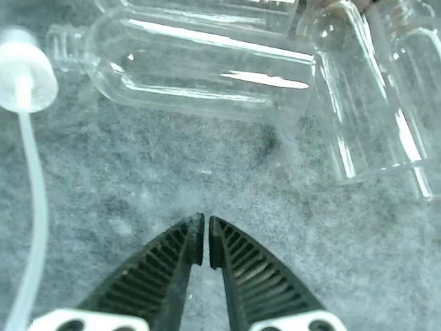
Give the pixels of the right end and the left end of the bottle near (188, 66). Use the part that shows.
(312, 87) and (47, 43)

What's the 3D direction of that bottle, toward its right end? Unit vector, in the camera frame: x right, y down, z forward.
x=0.98, y=0.11, z=0.16

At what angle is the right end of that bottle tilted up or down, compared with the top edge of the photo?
10 degrees down

